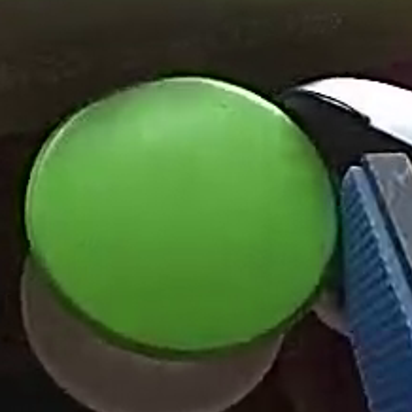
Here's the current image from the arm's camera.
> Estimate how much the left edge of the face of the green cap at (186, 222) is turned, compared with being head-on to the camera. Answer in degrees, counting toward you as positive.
0
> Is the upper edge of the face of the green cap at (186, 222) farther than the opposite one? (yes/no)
yes
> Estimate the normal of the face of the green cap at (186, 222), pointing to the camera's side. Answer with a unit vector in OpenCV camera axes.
[0.01, -0.47, -0.88]
